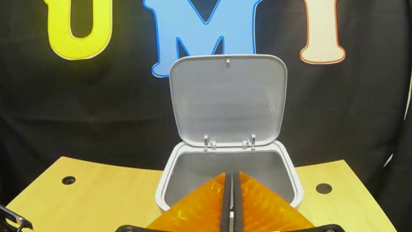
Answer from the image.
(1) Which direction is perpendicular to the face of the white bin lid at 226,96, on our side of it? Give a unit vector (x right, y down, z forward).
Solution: x=-0.06, y=0.51, z=-0.86
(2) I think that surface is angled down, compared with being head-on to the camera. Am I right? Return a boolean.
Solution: True
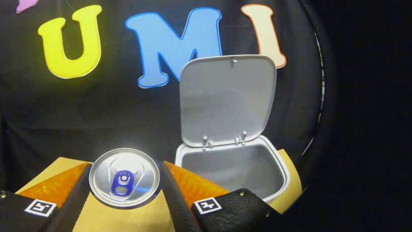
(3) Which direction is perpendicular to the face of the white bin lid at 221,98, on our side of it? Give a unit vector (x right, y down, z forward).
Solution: x=0.20, y=0.49, z=-0.85
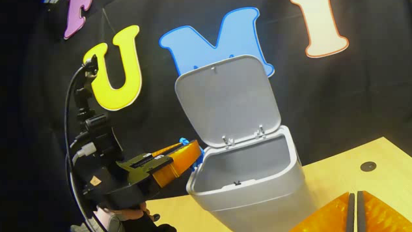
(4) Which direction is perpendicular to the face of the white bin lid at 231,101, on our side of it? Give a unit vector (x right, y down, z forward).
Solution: x=-0.22, y=0.38, z=-0.90
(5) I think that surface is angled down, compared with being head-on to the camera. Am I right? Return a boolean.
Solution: True
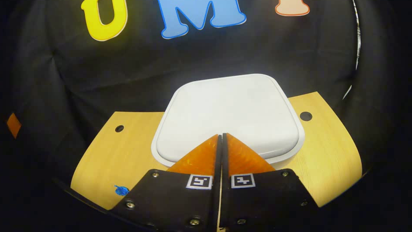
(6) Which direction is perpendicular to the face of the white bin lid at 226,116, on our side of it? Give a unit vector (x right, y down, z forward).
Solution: x=-0.21, y=-0.68, z=-0.70
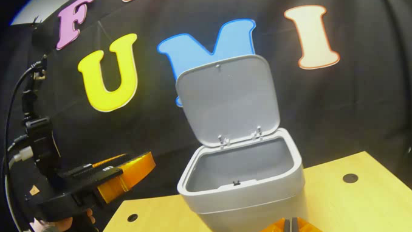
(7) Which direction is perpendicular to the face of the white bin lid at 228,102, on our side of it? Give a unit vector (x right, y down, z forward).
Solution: x=-0.17, y=0.32, z=-0.93
